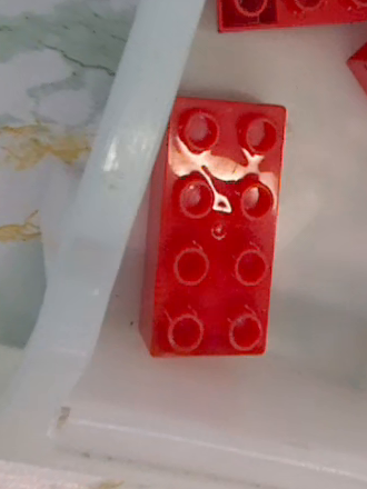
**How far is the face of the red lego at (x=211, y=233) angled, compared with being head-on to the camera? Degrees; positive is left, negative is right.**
-16

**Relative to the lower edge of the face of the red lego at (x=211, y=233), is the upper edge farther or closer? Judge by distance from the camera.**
Closer.

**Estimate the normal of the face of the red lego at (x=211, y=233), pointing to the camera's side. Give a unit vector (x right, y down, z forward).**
[0.24, 0.20, -0.95]

